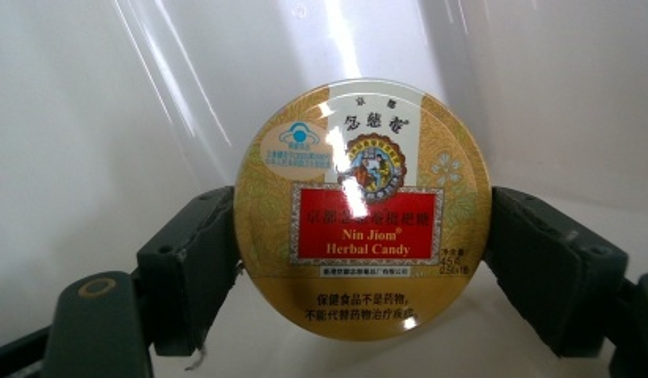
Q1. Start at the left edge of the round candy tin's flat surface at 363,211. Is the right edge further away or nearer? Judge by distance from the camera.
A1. Further away.

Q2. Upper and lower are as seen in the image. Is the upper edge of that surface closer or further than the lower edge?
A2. Closer.

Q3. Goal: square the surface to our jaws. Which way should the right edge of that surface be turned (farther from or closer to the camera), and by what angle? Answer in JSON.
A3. {"turn": "closer", "degrees": 5}

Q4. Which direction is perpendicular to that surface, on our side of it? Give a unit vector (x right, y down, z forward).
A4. x=0.07, y=0.20, z=-0.98

